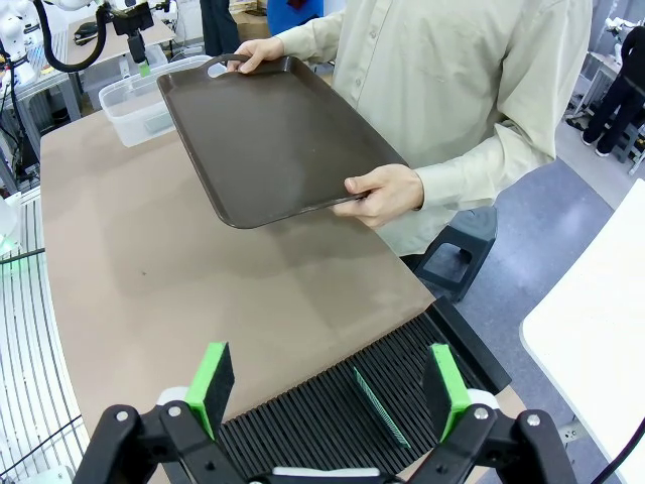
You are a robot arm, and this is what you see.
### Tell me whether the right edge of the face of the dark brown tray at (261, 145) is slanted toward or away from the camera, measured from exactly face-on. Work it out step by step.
Normal (right, down, forward): (0.23, -0.59, -0.78)
Result: Away.

